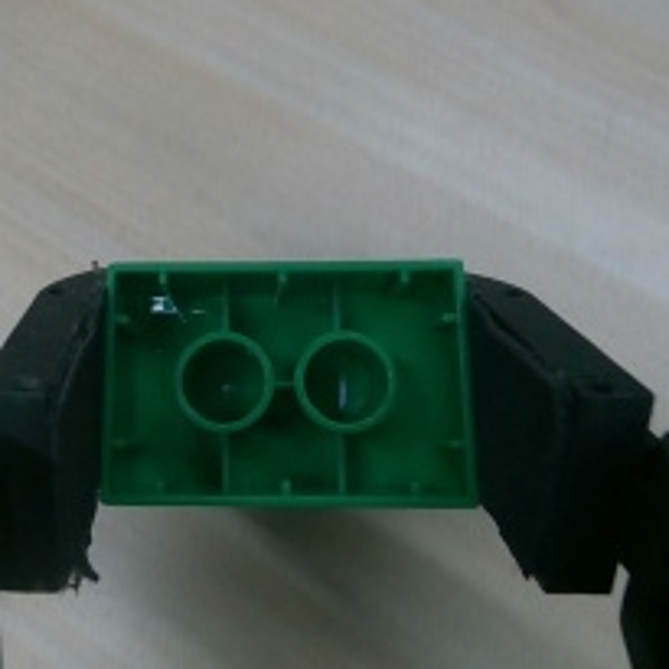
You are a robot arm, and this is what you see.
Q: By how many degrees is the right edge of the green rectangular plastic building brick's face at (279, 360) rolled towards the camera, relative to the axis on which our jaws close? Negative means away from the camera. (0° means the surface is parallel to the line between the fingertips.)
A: 4
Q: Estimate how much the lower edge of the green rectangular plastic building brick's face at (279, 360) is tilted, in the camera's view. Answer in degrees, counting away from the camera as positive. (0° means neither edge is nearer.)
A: -8
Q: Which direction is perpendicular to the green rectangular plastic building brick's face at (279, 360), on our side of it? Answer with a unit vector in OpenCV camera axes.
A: [0.10, -0.17, -0.98]
